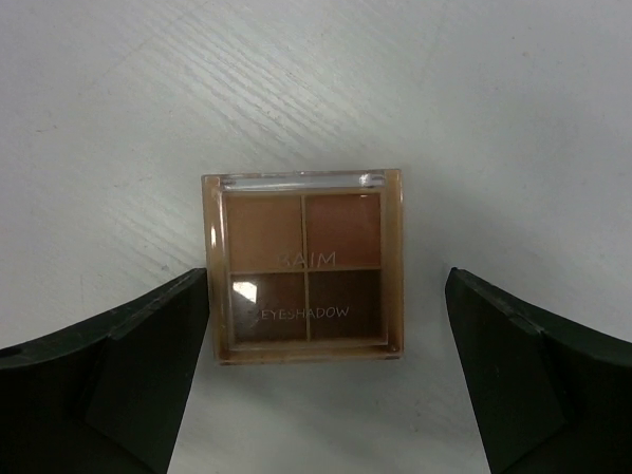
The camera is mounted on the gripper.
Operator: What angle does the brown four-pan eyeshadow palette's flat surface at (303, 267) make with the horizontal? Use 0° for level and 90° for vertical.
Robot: 1 degree.
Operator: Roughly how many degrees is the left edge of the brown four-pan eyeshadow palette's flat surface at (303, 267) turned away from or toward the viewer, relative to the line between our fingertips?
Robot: Toward by 3 degrees.
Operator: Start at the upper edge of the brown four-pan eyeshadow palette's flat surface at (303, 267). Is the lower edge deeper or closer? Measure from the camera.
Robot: Deeper.
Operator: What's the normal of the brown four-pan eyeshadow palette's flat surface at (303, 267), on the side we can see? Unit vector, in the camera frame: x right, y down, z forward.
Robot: x=0.02, y=0.14, z=-0.99
